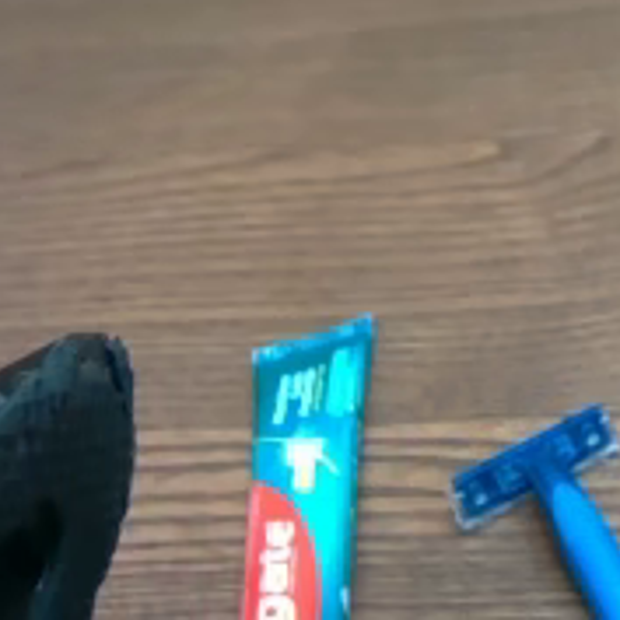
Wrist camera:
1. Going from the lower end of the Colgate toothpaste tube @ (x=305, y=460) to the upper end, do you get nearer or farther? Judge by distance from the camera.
farther
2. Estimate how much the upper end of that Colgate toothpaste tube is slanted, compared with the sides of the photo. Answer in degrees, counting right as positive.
5
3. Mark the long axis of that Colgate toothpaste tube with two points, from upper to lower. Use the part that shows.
(x=318, y=314) and (x=291, y=619)
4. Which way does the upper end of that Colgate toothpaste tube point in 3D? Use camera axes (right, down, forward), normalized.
x=0.04, y=-0.60, z=0.80
